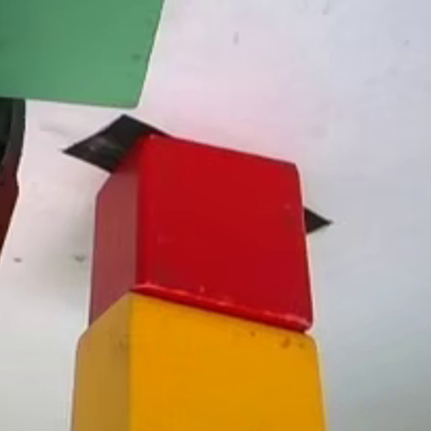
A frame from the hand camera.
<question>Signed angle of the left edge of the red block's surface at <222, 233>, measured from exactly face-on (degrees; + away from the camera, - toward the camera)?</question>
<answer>-27</answer>
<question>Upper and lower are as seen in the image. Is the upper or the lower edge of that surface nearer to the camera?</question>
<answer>The lower edge.</answer>
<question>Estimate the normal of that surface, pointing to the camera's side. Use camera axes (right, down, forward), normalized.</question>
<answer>[0.40, -0.42, -0.81]</answer>
